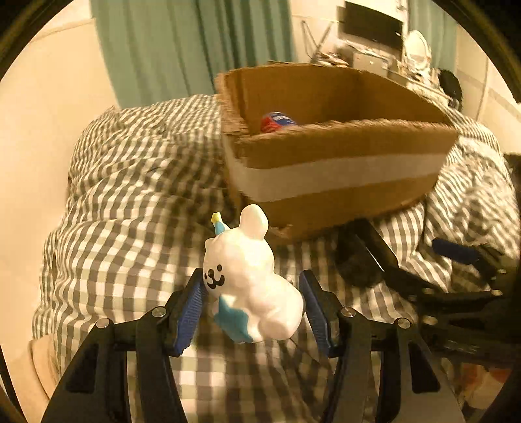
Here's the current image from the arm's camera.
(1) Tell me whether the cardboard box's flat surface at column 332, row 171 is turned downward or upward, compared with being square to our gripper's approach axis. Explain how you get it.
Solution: Normal (right, down, forward): [0.25, 0.72, -0.65]
Fingers: [-0.05, -0.21, 0.98]
Result: Down
